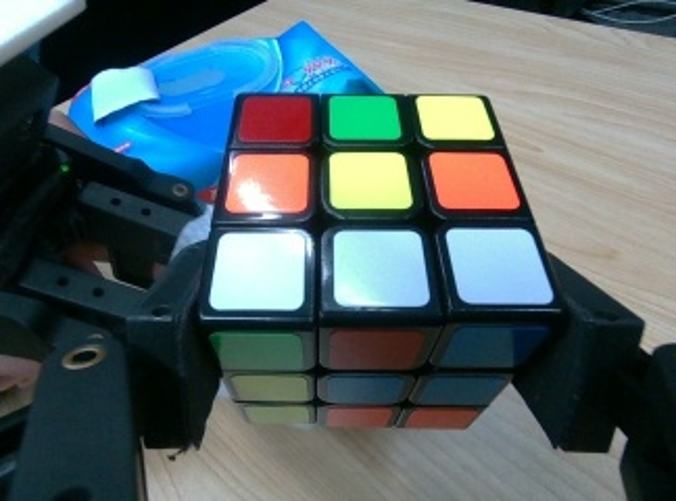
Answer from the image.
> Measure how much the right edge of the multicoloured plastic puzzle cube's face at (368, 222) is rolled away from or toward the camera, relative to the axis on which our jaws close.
Away by 1°
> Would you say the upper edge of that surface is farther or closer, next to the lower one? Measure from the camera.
Farther
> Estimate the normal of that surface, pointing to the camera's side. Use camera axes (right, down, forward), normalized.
(0.06, -0.51, -0.86)
